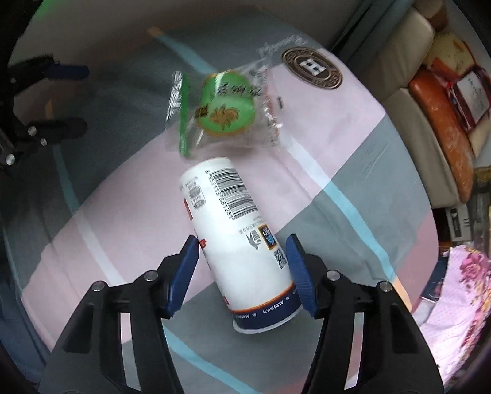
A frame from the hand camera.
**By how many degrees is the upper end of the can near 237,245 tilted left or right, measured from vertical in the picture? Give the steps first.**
Ends: upper 202,162; lower 277,326
Result: 25 degrees left

